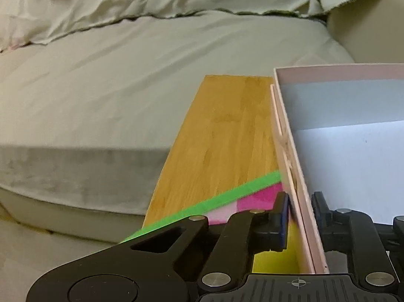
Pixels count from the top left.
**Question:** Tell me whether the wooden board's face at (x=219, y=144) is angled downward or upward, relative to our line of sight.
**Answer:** upward

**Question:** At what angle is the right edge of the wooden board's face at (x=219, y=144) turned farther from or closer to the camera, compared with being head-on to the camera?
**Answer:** closer to the camera by 9°

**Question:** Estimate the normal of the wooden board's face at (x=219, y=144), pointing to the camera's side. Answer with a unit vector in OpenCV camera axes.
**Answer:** [-0.15, -0.73, -0.66]

